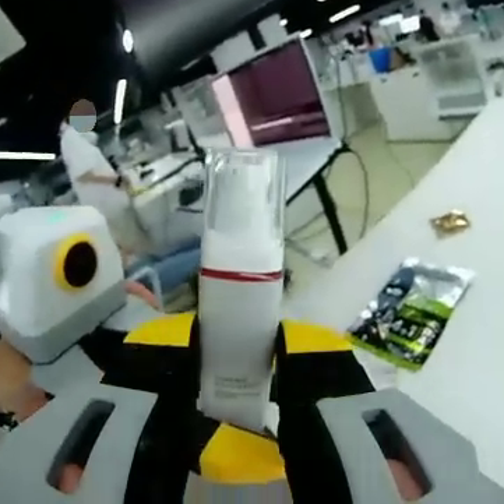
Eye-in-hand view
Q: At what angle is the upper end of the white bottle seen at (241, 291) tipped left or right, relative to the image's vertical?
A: right by 3 degrees
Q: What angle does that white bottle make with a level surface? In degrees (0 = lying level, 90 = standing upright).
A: 54 degrees
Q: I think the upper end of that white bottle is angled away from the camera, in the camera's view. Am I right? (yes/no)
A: no
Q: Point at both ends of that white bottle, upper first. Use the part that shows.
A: (249, 149) and (233, 429)
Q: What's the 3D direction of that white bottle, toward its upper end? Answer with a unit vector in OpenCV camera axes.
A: [0.06, -0.99, -0.11]
